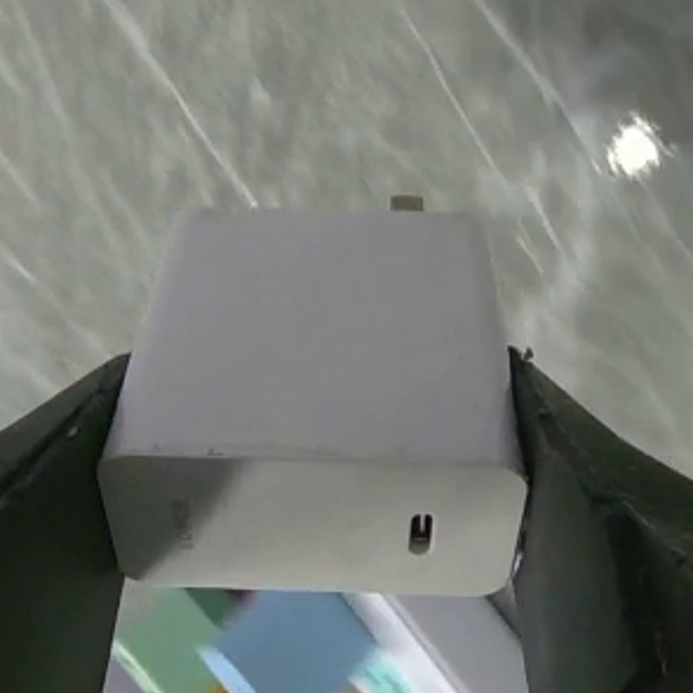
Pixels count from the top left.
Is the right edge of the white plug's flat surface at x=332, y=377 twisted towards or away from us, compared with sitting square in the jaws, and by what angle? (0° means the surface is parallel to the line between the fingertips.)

0 degrees

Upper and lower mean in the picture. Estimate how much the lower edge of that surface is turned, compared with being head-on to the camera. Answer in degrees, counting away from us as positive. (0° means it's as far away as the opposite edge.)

-46

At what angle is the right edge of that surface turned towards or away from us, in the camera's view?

towards us by 2 degrees

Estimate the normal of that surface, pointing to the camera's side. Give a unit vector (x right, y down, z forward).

x=-0.02, y=-0.74, z=-0.68

